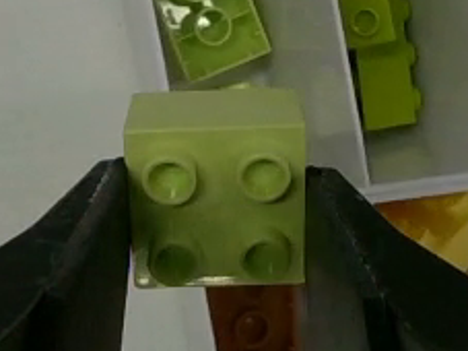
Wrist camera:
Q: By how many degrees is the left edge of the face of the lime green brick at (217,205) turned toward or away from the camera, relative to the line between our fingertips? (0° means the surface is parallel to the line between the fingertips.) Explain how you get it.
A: Normal (right, down, forward): [0.05, 0.42, -0.91]
Line between the fingertips: [1.00, -0.01, 0.00]
Result: toward by 3°
